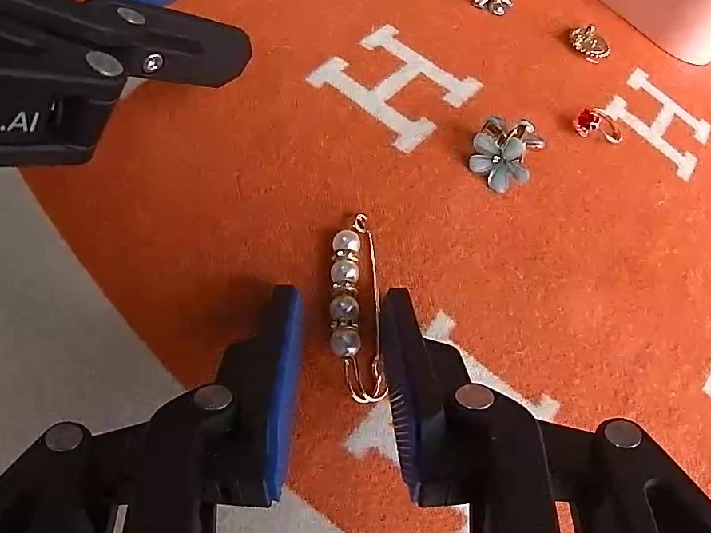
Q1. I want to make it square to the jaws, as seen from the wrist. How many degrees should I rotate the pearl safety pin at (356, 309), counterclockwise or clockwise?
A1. Turn it 4 deg CW.

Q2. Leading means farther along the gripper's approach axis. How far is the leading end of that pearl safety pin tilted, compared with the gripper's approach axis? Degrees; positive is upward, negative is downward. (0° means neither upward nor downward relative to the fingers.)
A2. 47

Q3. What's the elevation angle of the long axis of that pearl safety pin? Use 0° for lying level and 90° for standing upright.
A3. 1 deg.

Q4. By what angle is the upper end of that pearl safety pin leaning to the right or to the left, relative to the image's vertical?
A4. 3 deg left.

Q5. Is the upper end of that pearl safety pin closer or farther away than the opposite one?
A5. Farther away.

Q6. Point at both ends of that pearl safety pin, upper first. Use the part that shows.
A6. (350, 214) and (361, 404)

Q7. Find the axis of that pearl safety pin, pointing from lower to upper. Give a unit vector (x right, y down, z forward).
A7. [-0.06, -0.94, 0.32]

